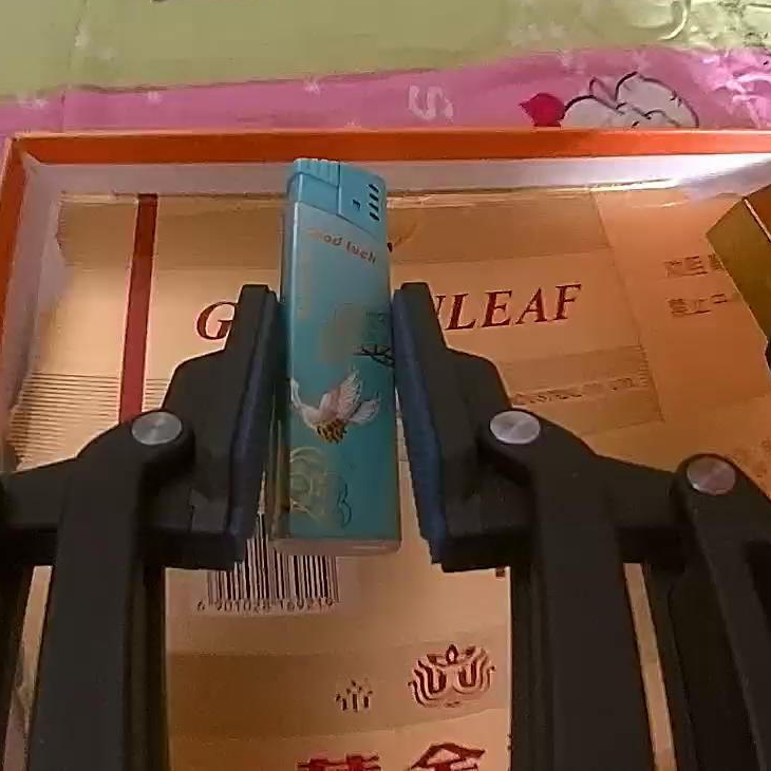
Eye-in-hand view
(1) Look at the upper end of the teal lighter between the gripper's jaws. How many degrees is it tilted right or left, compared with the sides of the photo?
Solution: 1 deg right
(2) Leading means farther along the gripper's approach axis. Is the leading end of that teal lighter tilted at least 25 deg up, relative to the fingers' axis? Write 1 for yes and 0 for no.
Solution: 1
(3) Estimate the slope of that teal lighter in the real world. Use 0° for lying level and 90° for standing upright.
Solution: 5 deg
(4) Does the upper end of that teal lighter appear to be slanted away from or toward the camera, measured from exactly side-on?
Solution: away from the camera
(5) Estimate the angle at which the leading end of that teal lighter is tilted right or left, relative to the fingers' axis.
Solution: 1 deg right
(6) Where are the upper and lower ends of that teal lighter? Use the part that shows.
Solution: (340, 160) and (332, 551)
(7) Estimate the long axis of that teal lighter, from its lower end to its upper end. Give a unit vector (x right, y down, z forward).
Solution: (-0.02, -0.95, 0.33)
